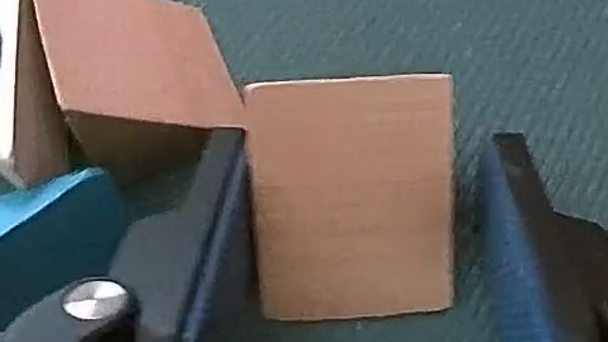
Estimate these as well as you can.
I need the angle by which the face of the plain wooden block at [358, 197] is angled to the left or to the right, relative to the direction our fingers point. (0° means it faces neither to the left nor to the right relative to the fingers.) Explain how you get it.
Normal (right, down, forward): [-0.05, 0.23, -0.97]
Fingers: [0.07, -0.51, 0.85]
Result: to the right by 1°

